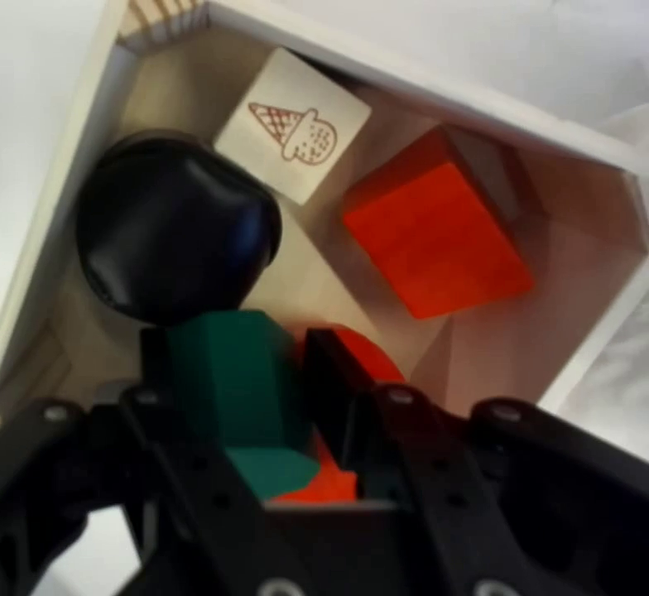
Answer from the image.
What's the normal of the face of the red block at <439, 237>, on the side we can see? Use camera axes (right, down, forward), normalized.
x=-0.12, y=0.47, z=-0.88
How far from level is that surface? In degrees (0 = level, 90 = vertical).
20°.
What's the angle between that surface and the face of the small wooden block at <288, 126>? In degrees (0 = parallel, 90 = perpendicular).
19°.
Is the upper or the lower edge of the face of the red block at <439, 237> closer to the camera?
The upper edge.
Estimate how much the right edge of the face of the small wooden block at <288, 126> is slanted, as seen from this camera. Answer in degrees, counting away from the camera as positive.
8
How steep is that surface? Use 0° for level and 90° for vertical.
3°.
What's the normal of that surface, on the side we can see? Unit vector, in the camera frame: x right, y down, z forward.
x=0.18, y=0.34, z=-0.92
